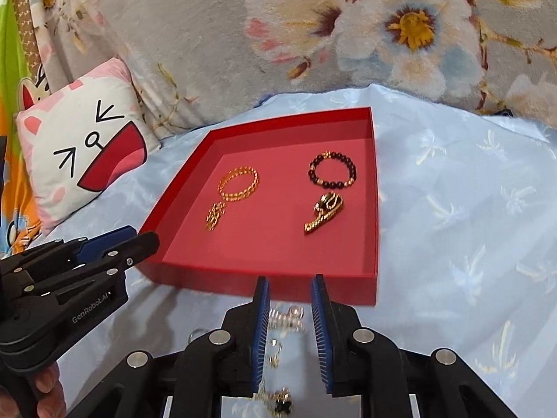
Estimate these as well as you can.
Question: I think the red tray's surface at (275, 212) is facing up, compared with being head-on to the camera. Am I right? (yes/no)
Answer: Yes.

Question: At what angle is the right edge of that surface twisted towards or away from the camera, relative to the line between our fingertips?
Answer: 15° towards the camera.

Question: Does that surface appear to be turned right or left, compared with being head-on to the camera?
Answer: Left.

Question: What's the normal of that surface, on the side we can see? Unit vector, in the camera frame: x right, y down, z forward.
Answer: [-0.29, -0.68, -0.68]

